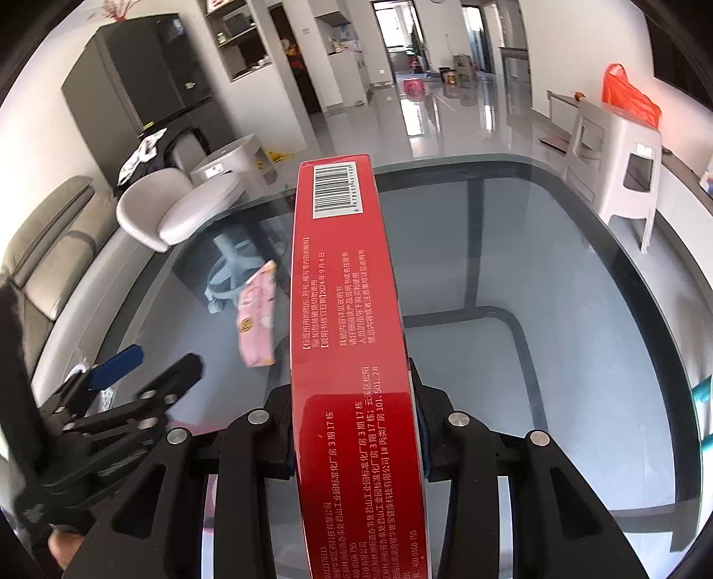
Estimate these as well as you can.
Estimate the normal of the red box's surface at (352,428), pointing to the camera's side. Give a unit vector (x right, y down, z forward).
x=-0.03, y=-0.54, z=-0.84
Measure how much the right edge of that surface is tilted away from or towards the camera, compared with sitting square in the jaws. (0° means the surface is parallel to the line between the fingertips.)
Towards by 2 degrees
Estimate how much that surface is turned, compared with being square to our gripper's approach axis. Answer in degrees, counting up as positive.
44
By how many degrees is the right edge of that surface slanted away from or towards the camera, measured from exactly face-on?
Towards by 3 degrees
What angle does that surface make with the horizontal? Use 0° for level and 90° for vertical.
16 degrees
